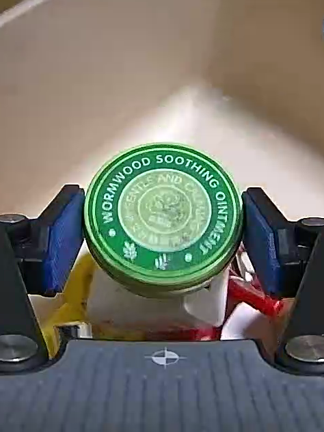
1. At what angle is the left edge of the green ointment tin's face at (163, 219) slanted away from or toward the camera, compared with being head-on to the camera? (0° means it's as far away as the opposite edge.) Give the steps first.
Normal (right, down, forward): [-0.05, -0.42, -0.91]
Result: away by 3°
